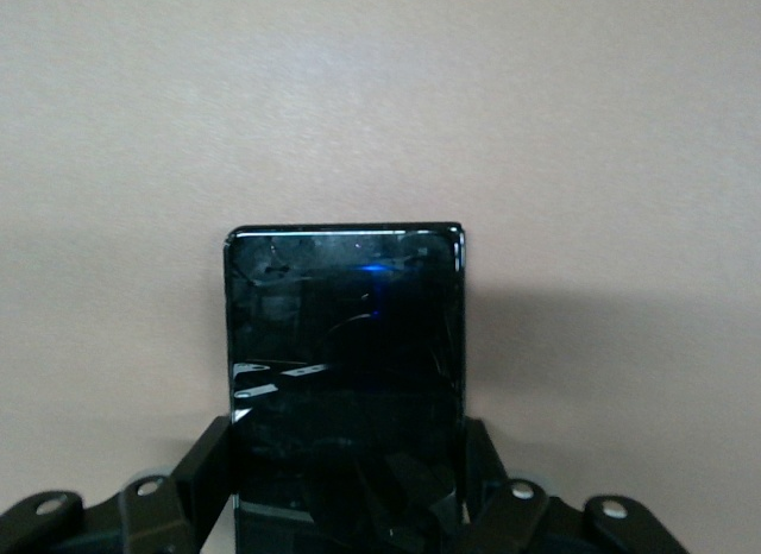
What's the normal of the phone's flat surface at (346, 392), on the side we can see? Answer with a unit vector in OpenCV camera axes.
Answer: x=-0.05, y=0.04, z=-1.00
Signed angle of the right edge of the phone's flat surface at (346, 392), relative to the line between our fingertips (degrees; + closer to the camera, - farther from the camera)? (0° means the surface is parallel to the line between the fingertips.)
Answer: 3
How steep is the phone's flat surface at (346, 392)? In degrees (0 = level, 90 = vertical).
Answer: 4 degrees
